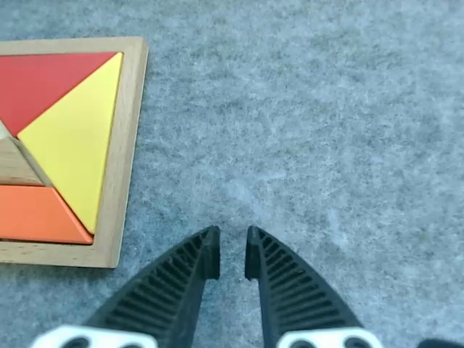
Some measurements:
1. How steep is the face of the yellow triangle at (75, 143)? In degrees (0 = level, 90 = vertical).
1 deg
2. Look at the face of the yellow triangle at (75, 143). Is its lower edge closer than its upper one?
yes
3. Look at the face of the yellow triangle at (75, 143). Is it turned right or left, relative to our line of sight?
left
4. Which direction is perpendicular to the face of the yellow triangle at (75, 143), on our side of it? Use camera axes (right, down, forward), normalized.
[-0.10, -0.30, -0.95]
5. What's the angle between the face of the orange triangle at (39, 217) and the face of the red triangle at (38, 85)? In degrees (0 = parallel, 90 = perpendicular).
1 deg
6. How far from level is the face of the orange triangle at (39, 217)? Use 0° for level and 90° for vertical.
0 deg
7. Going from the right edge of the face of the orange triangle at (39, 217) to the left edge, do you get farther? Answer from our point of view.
yes
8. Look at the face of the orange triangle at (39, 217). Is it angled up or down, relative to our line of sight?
up
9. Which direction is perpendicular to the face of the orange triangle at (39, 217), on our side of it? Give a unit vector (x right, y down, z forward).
[-0.11, -0.28, -0.95]
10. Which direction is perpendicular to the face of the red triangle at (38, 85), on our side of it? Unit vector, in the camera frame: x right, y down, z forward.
[-0.12, -0.30, -0.95]
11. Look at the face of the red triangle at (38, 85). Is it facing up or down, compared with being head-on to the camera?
up
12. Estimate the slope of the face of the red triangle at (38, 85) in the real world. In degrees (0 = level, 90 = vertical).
1 deg
